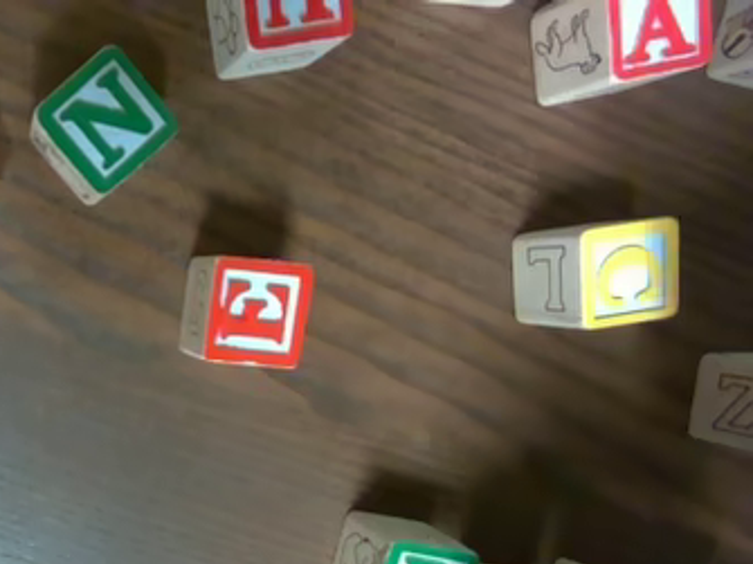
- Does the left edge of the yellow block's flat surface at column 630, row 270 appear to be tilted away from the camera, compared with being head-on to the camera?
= no
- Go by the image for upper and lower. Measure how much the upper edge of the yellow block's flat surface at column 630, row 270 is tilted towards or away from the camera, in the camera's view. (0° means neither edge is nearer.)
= 4 deg towards
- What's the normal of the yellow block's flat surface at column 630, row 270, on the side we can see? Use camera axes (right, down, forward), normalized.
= [0.46, 0.05, -0.89]
